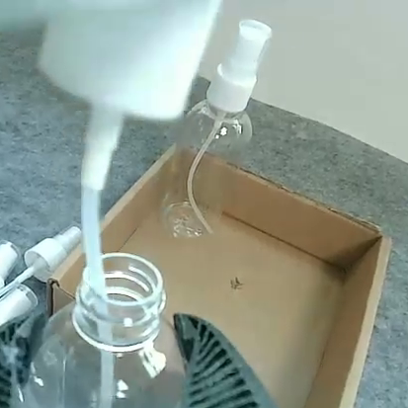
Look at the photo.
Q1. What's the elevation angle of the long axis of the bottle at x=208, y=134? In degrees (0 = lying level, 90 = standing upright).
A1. 80 deg

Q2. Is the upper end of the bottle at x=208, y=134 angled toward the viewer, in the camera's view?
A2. yes

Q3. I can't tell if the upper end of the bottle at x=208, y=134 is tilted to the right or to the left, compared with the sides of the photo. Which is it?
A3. right

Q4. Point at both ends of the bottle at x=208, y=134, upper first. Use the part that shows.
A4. x=263, y=23 and x=161, y=231

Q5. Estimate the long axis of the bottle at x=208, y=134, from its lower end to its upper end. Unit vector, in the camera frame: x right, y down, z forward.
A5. (0.33, -0.58, -0.74)

